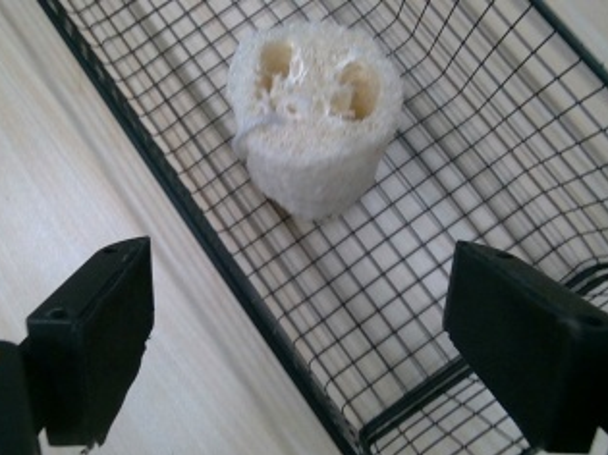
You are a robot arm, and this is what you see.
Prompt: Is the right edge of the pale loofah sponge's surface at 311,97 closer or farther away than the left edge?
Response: Farther away.

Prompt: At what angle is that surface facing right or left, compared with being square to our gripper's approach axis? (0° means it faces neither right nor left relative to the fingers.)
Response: Right by 1 degree.

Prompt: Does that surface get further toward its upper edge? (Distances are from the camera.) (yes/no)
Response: Yes.

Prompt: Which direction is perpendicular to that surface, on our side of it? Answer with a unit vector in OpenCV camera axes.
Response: [0.13, -0.30, -0.94]

